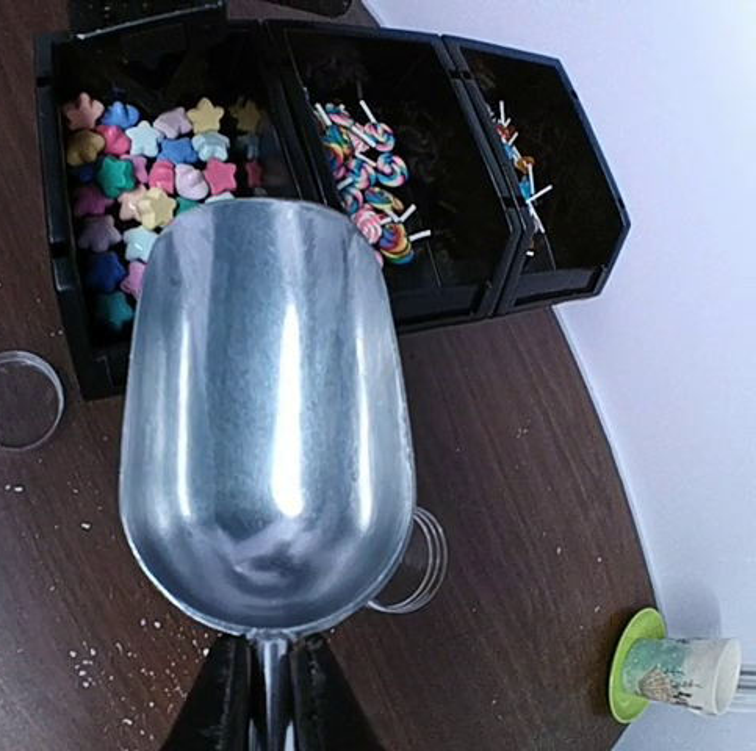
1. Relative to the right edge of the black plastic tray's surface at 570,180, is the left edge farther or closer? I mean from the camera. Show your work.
Normal (right, down, forward): [-0.83, 0.19, -0.52]
Result: farther
